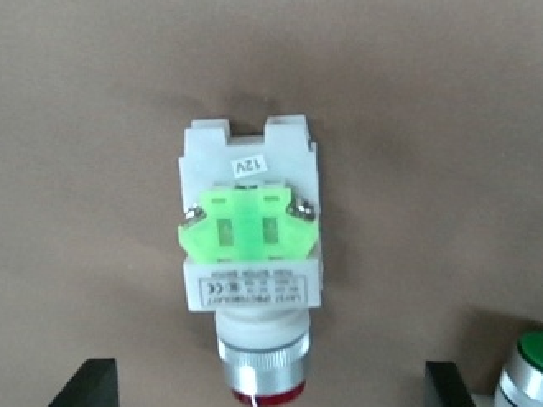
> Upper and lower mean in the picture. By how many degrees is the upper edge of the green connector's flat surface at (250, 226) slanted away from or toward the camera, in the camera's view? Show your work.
Normal (right, down, forward): [-0.09, 0.25, -0.97]
Result: 16 deg toward the camera
